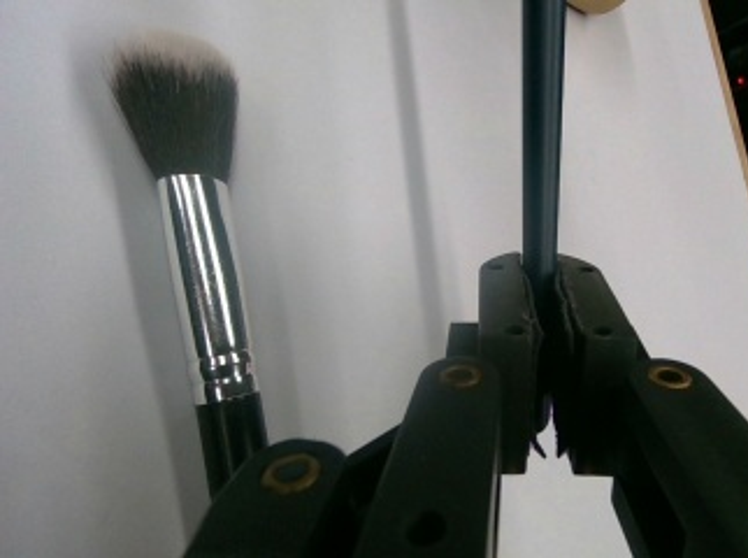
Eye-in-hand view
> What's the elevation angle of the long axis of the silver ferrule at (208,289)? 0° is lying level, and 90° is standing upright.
1°.
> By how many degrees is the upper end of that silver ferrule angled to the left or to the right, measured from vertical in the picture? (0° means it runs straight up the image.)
8° to the left.
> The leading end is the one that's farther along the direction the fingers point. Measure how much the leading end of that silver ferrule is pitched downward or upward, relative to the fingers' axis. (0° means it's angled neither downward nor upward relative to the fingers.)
66° upward.
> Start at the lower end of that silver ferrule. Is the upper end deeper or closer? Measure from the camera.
Deeper.
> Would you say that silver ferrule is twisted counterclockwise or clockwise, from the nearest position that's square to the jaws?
Counterclockwise.
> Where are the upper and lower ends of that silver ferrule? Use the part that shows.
(192,175) and (224,401)
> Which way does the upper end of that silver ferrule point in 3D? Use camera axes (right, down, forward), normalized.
[-0.17, -0.98, 0.14]
